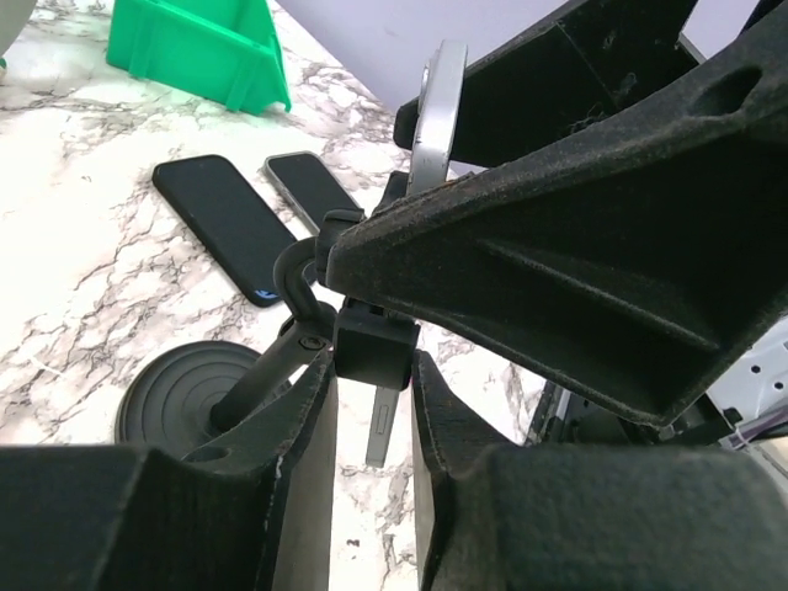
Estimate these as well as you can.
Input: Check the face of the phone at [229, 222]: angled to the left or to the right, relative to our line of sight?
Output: right
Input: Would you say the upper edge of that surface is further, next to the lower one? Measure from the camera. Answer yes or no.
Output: yes
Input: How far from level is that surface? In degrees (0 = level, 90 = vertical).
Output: 2 deg
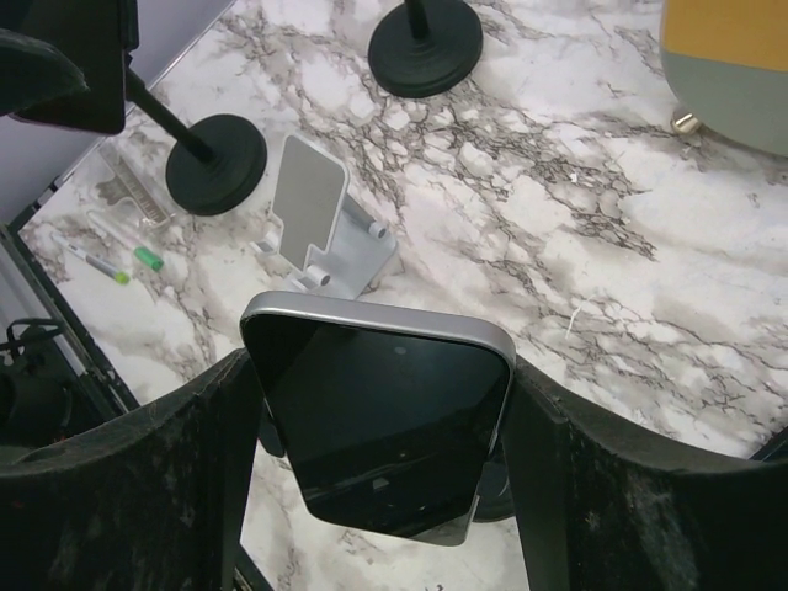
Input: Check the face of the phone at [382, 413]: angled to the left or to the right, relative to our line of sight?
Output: left
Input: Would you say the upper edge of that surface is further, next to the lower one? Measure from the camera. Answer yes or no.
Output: no
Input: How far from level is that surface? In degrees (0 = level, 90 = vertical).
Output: 57 deg
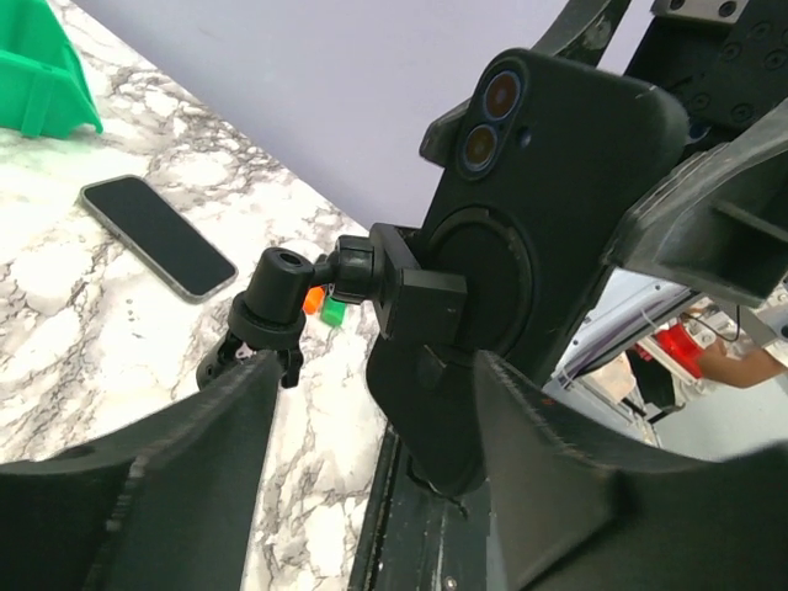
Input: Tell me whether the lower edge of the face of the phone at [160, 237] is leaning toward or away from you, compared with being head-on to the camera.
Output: toward
